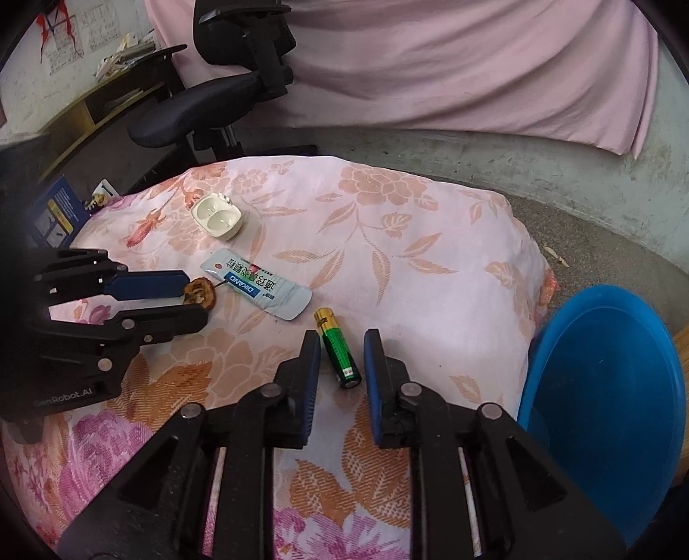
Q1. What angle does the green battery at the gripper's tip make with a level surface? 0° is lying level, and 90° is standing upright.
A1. 5°

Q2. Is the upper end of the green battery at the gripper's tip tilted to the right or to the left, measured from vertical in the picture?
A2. left

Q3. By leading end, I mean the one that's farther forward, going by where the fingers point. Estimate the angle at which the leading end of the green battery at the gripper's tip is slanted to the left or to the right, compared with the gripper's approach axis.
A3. left by 23°

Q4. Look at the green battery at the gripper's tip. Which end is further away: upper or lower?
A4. upper

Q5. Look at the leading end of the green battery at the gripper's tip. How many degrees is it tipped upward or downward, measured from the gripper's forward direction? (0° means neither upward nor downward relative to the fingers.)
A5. up by 30°

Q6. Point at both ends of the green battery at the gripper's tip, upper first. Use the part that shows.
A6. (320,308) and (353,387)

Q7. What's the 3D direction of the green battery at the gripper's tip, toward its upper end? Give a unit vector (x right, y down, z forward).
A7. x=-0.36, y=-0.68, z=0.64

